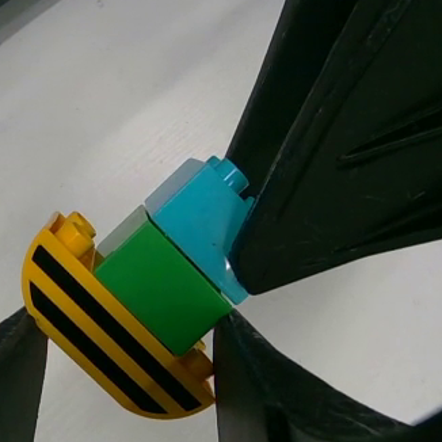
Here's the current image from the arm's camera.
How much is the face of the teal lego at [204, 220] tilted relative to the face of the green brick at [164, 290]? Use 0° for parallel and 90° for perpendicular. 12 degrees
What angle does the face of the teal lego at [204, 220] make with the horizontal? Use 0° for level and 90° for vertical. 17 degrees
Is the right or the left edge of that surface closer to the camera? left
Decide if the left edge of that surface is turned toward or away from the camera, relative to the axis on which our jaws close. toward
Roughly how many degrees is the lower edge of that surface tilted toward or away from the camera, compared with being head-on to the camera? away by 2 degrees
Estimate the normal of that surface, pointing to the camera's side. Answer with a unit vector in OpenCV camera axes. [0.28, 0.03, -0.96]
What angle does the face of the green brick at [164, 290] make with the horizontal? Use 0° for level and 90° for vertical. 29 degrees
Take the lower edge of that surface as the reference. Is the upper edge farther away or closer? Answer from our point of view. closer
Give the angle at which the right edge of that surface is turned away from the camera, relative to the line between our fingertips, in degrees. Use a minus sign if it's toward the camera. 1
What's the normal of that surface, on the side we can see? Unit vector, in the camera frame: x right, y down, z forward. [0.14, 0.18, -0.97]
